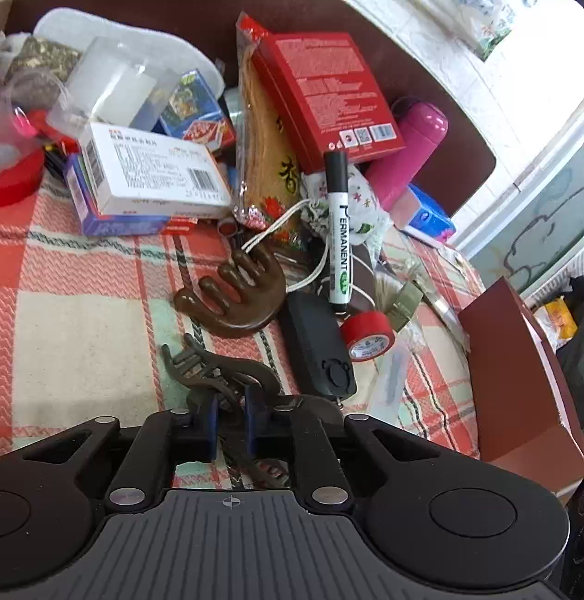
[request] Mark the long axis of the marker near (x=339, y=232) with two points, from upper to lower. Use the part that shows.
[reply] (x=335, y=151) and (x=338, y=314)
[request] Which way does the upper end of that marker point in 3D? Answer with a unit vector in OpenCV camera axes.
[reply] [0.00, -0.98, -0.21]
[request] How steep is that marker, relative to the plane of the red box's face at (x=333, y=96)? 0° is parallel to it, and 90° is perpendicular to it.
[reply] 7 degrees
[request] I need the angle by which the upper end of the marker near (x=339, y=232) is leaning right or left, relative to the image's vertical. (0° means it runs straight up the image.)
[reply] 1 degree left
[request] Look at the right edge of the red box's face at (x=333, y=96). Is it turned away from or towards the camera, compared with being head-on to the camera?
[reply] away from the camera
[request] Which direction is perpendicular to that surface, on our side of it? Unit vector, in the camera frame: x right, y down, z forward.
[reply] [0.40, 0.07, -0.92]
